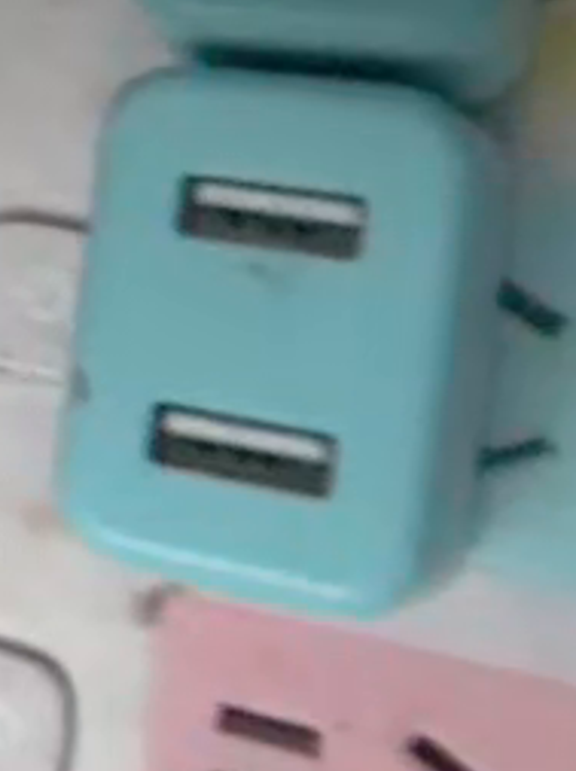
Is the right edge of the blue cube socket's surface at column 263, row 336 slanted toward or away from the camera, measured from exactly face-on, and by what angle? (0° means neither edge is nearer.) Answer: 7 deg toward
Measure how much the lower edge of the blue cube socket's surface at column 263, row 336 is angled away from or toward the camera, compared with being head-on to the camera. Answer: 0 deg
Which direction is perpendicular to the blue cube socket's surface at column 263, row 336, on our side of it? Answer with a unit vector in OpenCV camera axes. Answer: x=-0.11, y=0.02, z=-0.99
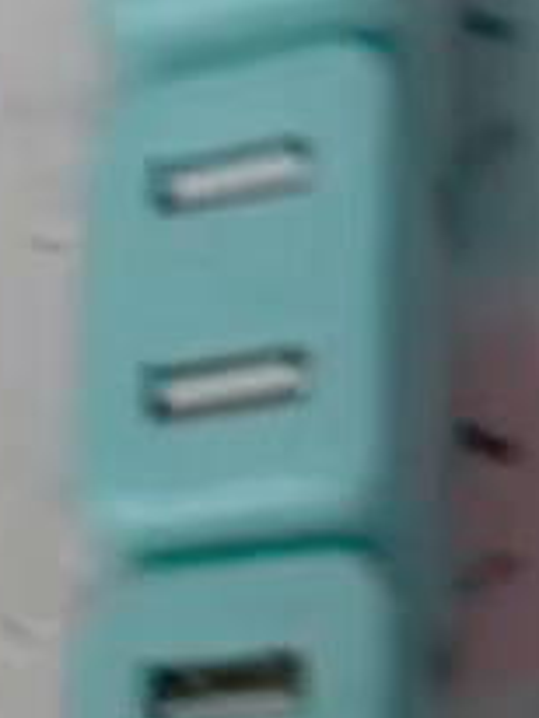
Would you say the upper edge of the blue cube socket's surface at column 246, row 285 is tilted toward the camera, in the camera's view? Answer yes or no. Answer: no
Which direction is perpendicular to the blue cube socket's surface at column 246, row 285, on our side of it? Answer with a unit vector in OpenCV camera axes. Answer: x=-0.20, y=-0.46, z=-0.87
